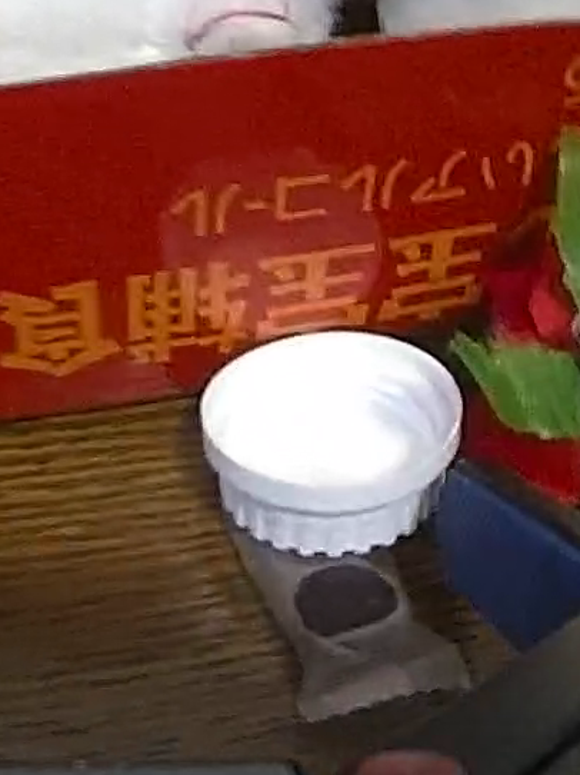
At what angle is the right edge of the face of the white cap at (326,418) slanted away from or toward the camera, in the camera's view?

Away by 2 degrees.

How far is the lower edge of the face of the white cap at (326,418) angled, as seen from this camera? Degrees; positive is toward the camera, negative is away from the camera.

42

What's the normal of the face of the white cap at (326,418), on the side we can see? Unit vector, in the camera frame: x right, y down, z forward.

(0.00, -0.69, -0.73)

